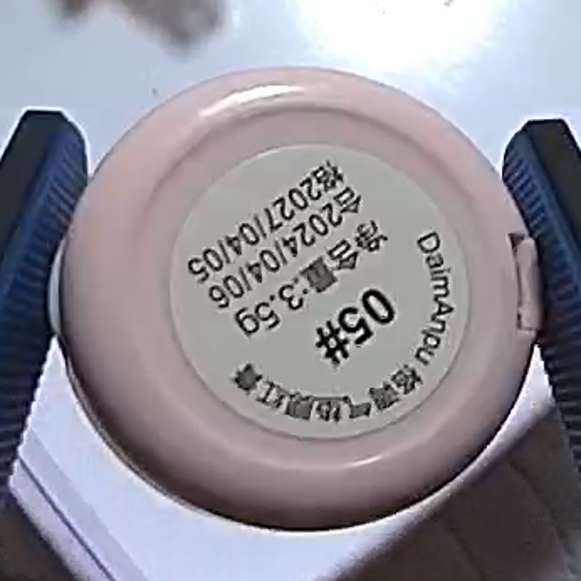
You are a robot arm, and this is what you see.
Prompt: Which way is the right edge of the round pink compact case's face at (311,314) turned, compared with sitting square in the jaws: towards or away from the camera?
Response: away

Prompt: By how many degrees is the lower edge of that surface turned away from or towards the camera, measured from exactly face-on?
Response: towards by 8 degrees

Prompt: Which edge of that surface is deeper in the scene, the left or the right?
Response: right

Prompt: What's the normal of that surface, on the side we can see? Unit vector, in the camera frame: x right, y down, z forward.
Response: x=0.19, y=-0.16, z=-0.97

